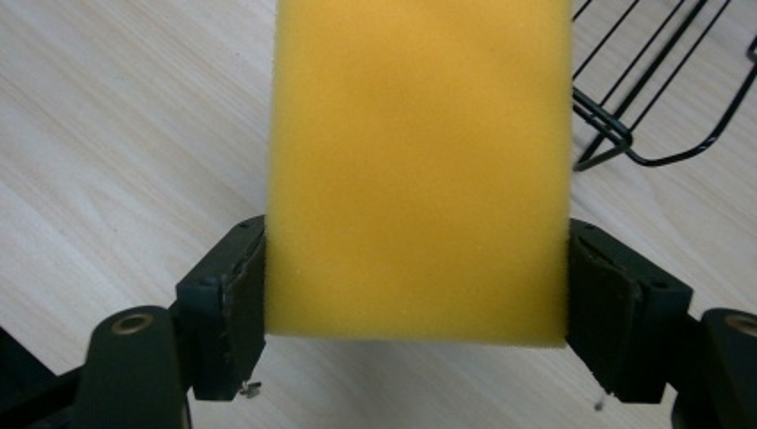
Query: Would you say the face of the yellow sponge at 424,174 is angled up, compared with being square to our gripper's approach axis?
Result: yes
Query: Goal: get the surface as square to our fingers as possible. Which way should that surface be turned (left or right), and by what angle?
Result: turn it right by 2 degrees
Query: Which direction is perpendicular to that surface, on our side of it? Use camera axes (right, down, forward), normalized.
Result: x=-0.02, y=0.01, z=-1.00
